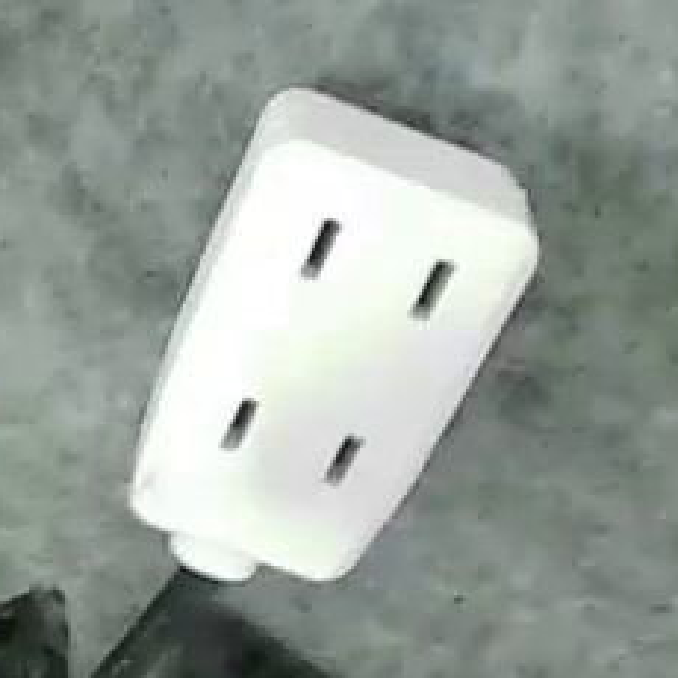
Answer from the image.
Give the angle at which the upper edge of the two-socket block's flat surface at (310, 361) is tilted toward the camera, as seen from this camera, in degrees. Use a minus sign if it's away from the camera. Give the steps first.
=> Normal (right, down, forward): (0.05, 0.41, -0.91)
Result: 25
